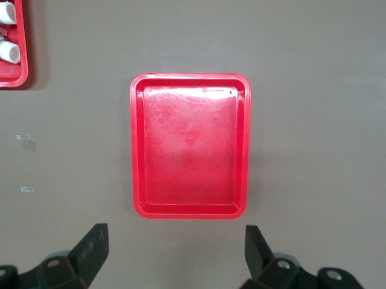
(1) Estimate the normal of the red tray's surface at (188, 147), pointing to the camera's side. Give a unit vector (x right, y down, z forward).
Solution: (-0.02, 0.13, -0.99)
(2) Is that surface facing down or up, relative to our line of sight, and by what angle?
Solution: 8 deg down
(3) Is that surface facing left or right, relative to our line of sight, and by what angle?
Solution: 2 deg left
